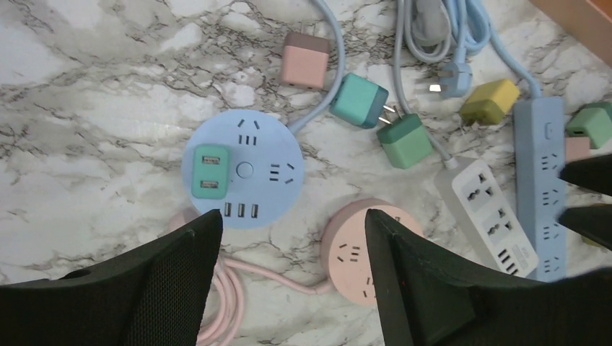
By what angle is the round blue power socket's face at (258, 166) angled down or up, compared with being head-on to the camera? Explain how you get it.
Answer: Normal (right, down, forward): x=0.22, y=0.09, z=-0.97
Result: Down by 4 degrees.
